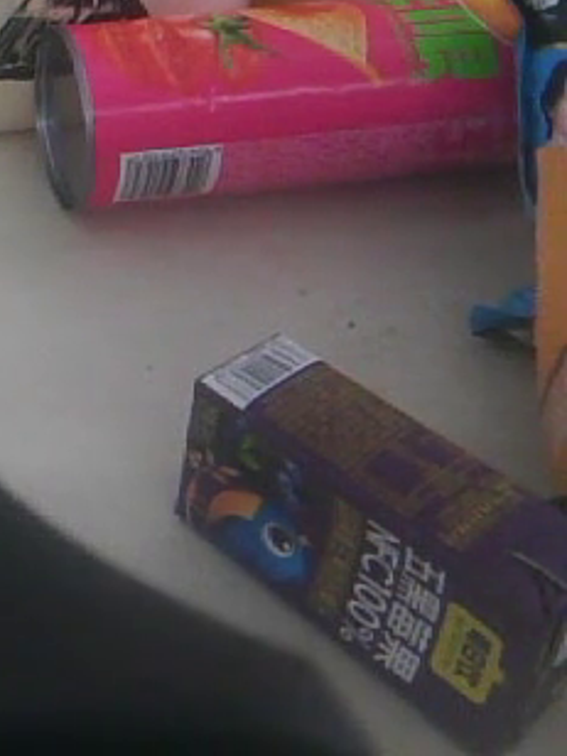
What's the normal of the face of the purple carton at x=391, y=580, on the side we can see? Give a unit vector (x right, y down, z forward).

(-0.62, 0.47, -0.63)

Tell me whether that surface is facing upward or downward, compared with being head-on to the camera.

Downward.

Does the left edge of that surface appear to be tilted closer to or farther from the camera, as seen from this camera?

Farther from the camera.

